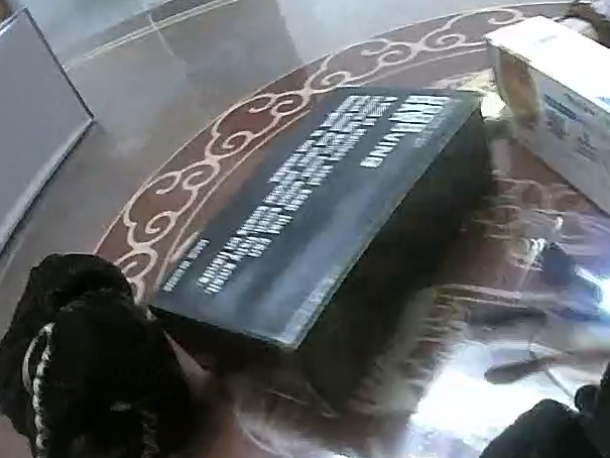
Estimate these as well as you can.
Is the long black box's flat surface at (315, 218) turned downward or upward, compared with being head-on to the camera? upward
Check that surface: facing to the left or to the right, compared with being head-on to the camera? to the left
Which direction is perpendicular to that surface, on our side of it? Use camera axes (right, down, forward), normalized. [-0.39, -0.71, -0.59]
